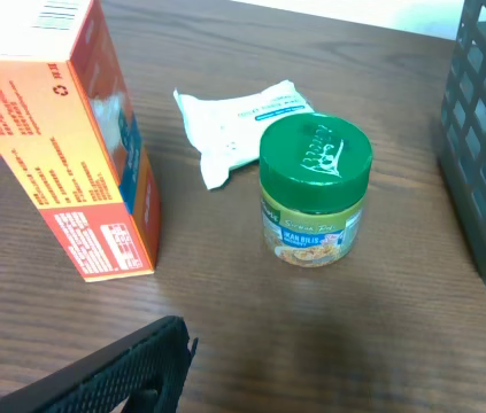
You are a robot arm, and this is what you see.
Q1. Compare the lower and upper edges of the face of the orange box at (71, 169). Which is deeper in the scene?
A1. Lower

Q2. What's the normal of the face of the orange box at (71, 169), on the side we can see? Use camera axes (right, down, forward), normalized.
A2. x=0.09, y=0.73, z=-0.67

